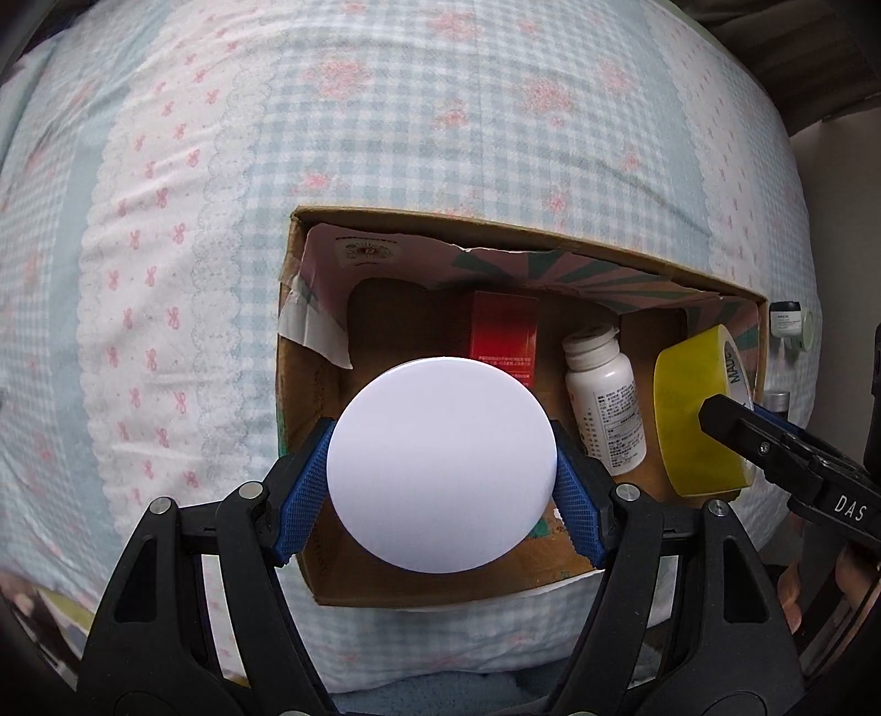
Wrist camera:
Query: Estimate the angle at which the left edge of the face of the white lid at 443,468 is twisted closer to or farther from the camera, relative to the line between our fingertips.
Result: Closer to the camera by 5 degrees.
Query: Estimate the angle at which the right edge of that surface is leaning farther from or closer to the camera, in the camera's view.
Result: Farther from the camera by 7 degrees.
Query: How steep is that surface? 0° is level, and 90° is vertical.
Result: 7 degrees.
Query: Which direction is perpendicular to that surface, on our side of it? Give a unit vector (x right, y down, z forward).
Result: (0.10, 0.02, -0.99)
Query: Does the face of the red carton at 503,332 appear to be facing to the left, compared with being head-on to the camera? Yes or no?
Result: No.
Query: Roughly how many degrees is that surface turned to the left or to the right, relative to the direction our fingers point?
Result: To the right by 13 degrees.
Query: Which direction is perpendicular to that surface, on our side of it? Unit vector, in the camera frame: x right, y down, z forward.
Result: (0.23, 0.08, -0.97)
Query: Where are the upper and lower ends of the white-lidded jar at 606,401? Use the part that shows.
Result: 586,328 and 621,474
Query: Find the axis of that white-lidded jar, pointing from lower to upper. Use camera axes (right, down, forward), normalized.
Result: (-0.34, -0.94, -0.08)
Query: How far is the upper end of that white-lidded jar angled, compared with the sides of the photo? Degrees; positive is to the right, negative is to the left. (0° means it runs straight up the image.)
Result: -14
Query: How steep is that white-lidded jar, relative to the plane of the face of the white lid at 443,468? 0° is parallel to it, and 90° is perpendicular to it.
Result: 1 degree.
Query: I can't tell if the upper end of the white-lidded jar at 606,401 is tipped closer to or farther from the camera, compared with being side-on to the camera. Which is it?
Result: Closer to the camera.
